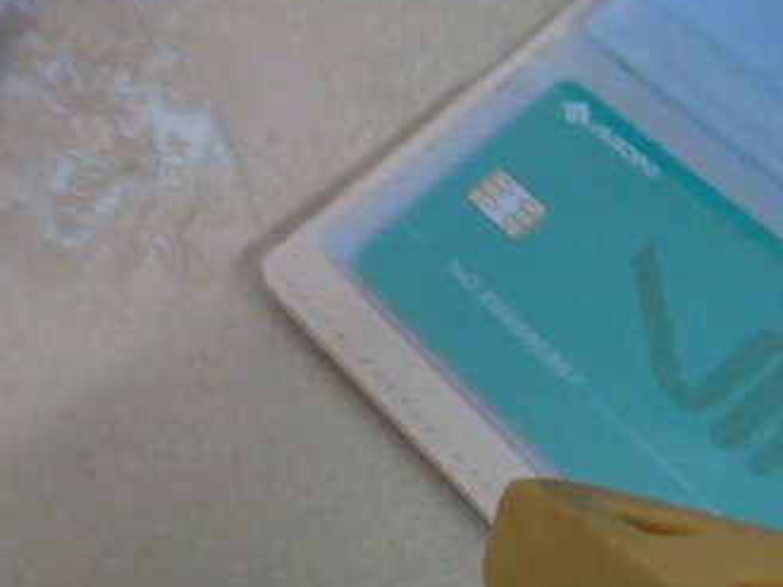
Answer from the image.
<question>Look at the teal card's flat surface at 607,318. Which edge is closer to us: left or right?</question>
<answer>left</answer>
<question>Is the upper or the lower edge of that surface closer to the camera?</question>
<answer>lower</answer>
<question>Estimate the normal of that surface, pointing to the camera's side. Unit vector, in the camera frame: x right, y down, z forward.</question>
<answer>x=0.09, y=-0.23, z=-0.97</answer>
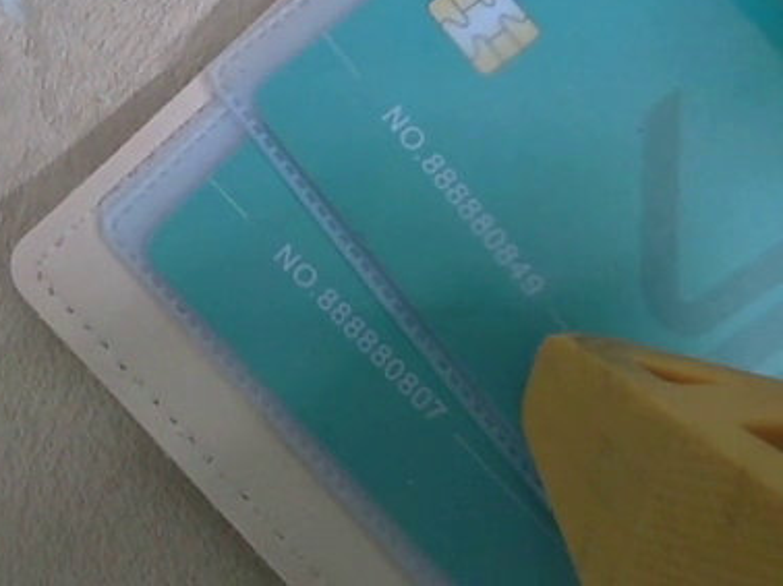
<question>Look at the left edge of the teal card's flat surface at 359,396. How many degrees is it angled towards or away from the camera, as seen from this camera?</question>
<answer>towards by 7 degrees</answer>
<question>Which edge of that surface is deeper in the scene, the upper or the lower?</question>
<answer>lower</answer>
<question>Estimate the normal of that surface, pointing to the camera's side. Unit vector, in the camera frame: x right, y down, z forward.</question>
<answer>x=0.15, y=0.26, z=-0.95</answer>
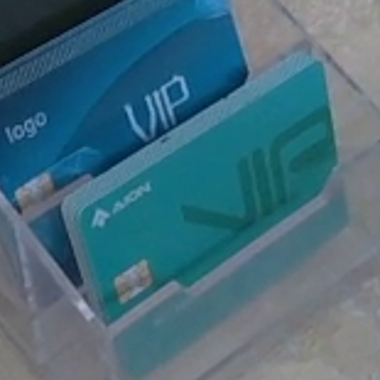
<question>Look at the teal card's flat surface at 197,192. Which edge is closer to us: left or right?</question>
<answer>left</answer>
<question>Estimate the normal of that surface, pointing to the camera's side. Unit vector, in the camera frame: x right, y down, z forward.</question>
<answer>x=0.68, y=0.24, z=-0.69</answer>
